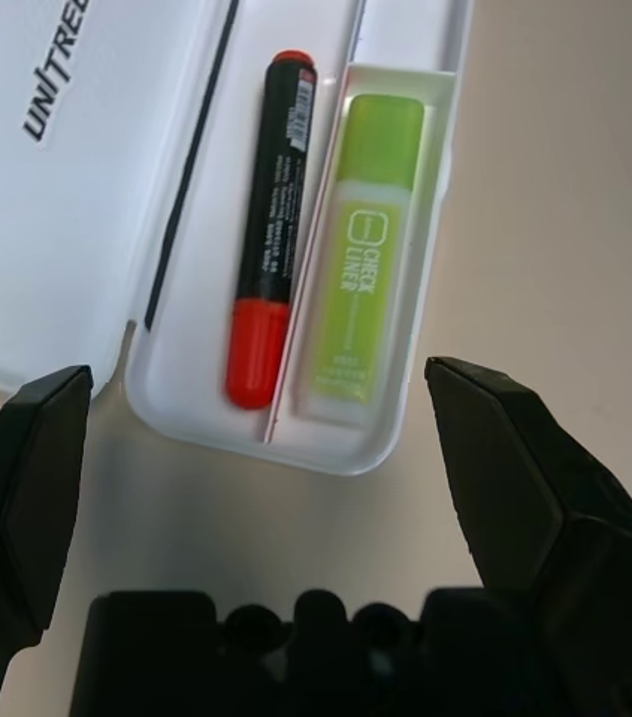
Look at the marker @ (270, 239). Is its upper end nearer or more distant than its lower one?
more distant
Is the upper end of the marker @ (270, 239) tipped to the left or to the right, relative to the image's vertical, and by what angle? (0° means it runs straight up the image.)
8° right
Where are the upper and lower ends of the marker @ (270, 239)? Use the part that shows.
(295, 50) and (248, 408)
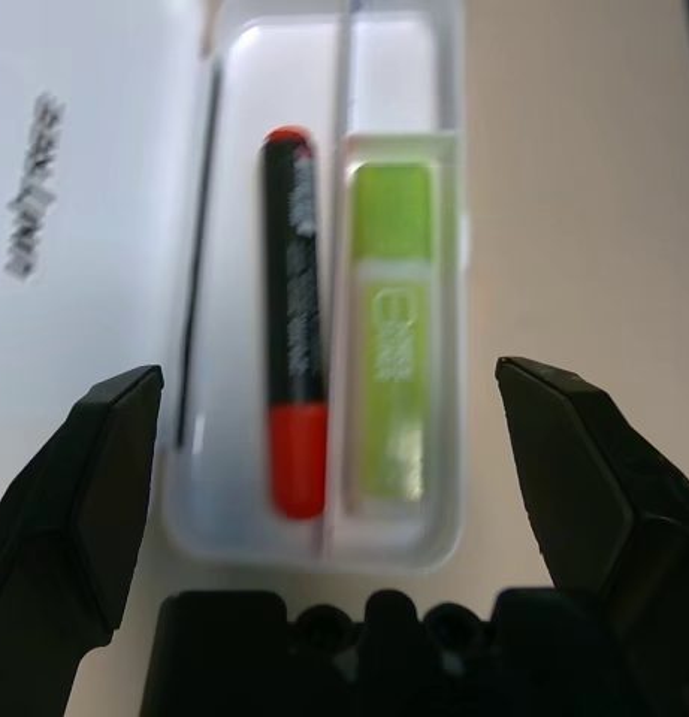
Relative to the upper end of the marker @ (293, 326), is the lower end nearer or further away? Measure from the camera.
nearer
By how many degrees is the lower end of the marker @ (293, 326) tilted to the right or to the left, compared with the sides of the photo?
3° right
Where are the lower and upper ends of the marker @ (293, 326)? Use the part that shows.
(303, 519) and (283, 127)
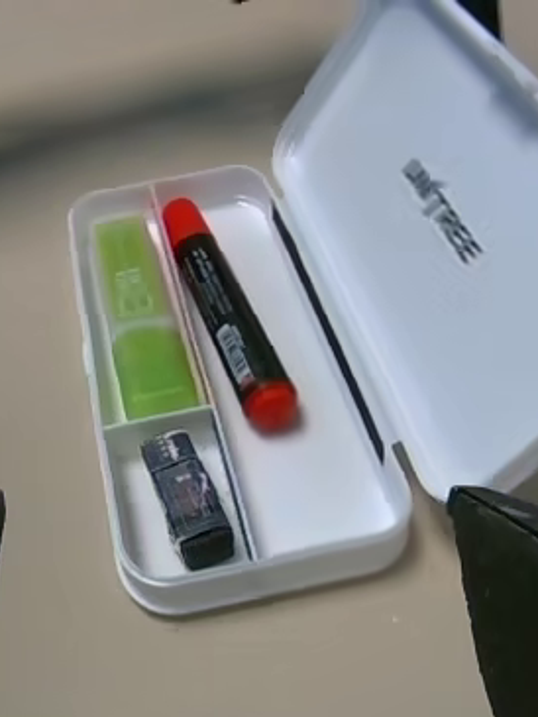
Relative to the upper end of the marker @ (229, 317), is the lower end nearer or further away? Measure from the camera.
nearer
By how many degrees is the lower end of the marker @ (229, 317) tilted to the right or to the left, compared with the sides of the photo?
26° right
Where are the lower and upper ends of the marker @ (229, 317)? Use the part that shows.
(283, 430) and (172, 200)
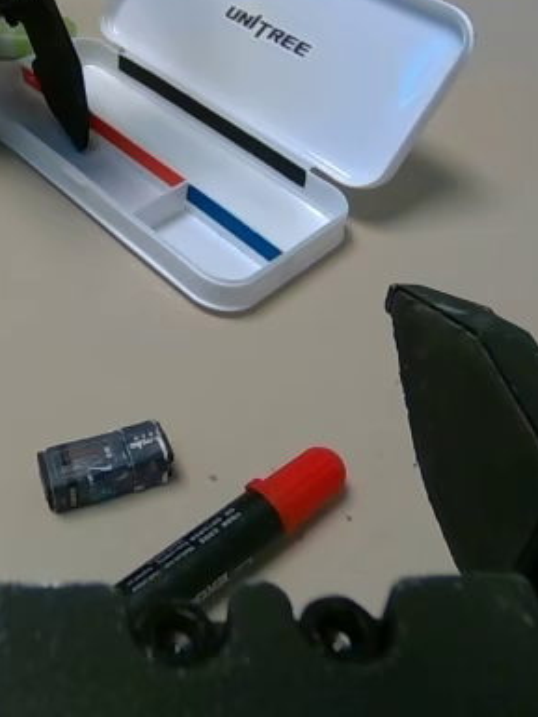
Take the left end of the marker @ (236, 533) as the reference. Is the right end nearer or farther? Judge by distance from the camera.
farther
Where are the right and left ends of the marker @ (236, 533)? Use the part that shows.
(341, 459) and (129, 610)
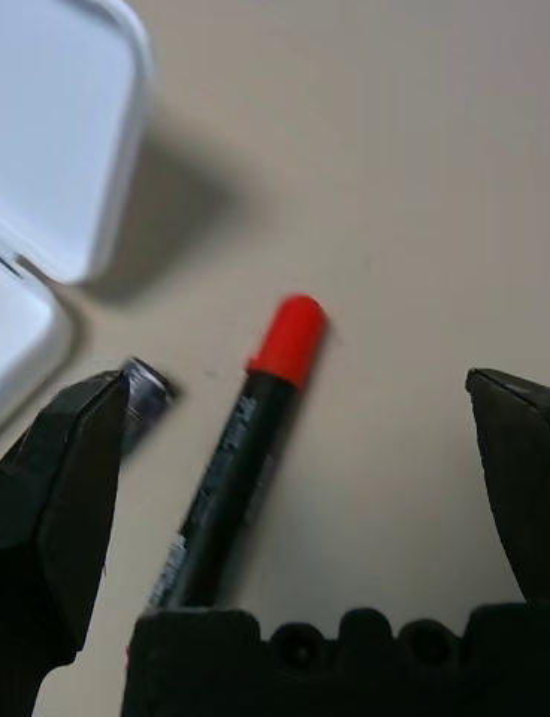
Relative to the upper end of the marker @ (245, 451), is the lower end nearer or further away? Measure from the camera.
nearer
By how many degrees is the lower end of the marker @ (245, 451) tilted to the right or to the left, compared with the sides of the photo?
23° left
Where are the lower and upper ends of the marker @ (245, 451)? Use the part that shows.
(173, 617) and (311, 298)
